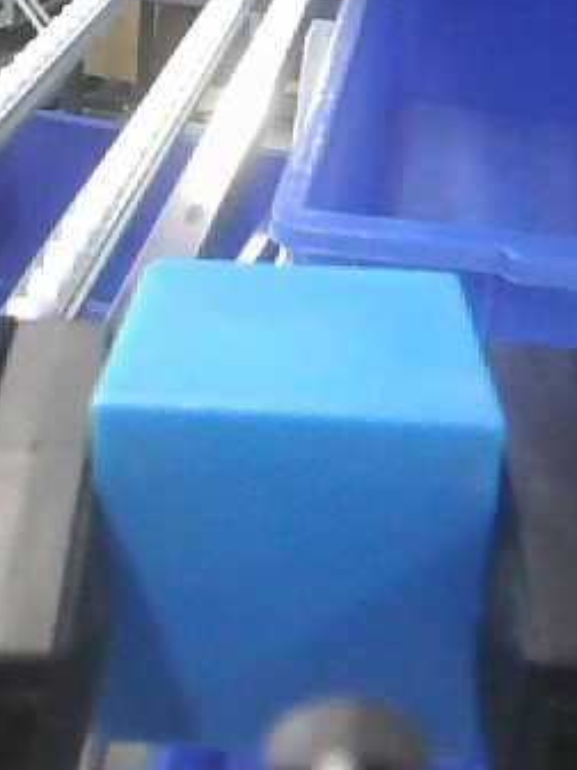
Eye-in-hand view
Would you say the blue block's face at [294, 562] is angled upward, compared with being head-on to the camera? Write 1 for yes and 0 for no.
0
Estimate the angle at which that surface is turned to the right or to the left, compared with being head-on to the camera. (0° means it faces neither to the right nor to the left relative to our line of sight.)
0°.
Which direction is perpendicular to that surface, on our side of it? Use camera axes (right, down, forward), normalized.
(0.00, 0.59, -0.81)
